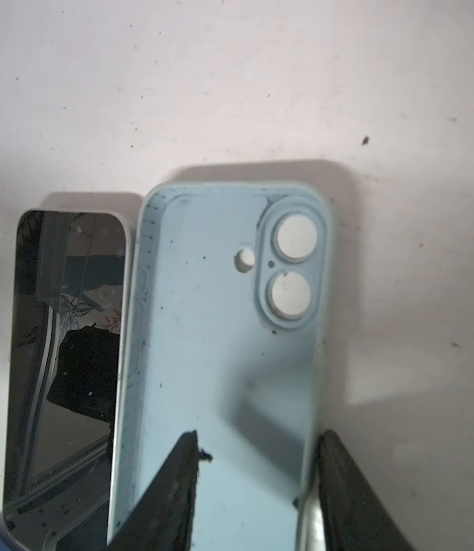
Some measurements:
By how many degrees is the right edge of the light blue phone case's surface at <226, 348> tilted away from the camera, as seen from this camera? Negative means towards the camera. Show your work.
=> Normal (right, down, forward): (-0.43, 0.01, -0.90)
Result: -28
